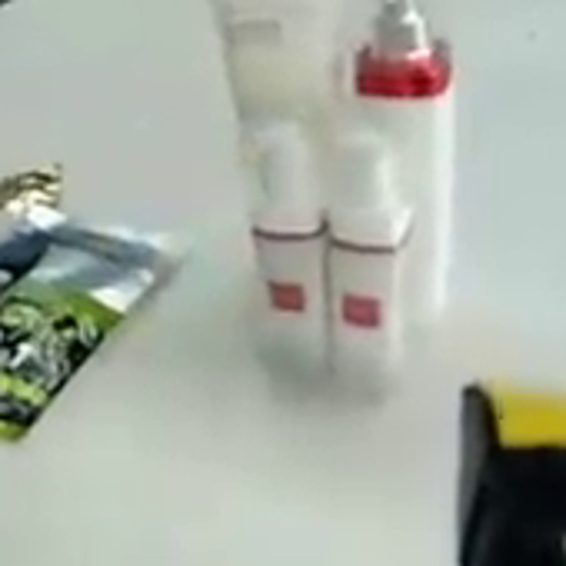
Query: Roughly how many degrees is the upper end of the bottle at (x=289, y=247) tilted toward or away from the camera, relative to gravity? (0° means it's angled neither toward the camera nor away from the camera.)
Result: 5 degrees away from the camera
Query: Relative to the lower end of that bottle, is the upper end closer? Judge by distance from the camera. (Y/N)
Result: Y
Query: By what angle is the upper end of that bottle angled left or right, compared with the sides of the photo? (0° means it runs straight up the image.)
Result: 4 degrees left
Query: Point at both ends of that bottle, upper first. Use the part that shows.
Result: (x=279, y=121) and (x=295, y=373)
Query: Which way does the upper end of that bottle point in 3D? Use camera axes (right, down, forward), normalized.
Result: x=-0.06, y=-0.81, z=-0.58
